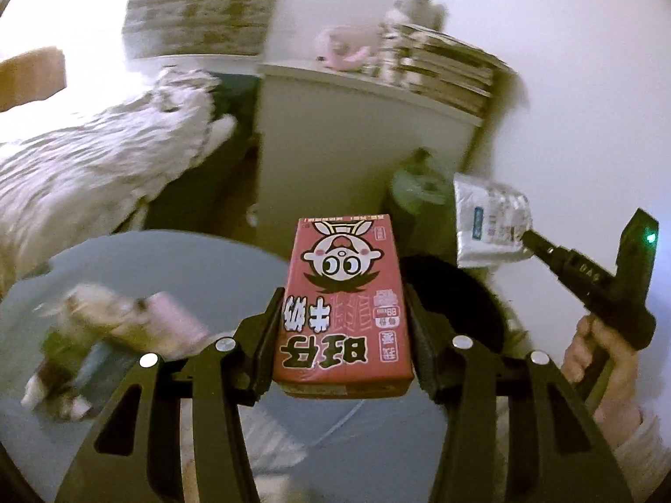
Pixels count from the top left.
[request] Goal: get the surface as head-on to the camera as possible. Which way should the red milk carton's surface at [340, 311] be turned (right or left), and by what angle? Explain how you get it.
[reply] Normal (right, down, forward): (-0.12, -0.67, -0.74)
Result: turn it right by 7 degrees
